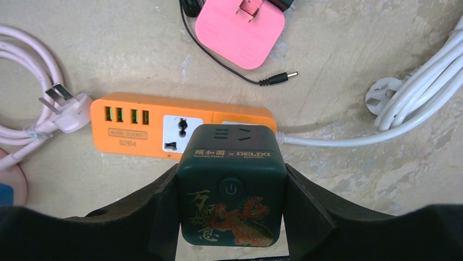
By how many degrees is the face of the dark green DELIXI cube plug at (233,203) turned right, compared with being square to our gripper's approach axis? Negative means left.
0
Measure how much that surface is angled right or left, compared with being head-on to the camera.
0 deg
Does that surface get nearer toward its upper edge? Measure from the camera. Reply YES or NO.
YES
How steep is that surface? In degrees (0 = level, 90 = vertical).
2 deg
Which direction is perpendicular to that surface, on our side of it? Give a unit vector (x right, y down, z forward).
(-0.01, 0.28, -0.96)
